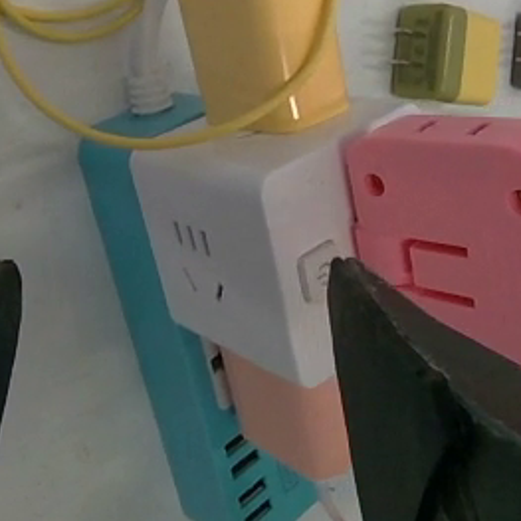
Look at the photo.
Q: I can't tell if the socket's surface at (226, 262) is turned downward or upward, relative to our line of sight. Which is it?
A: Down
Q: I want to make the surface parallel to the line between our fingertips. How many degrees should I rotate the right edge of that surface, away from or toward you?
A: Turn it away from me by 47°
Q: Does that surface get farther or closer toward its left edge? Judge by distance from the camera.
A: Farther
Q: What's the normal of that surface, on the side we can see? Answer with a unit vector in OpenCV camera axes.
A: (-0.69, 0.46, -0.56)
